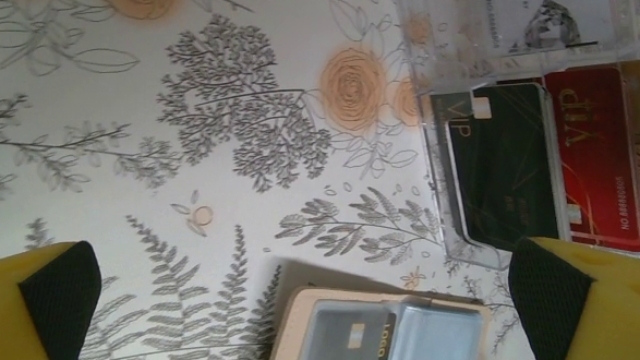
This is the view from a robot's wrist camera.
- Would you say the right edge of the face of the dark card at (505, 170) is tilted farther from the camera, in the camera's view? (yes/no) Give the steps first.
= Normal (right, down, forward): (-0.62, 0.39, -0.68)
Result: no
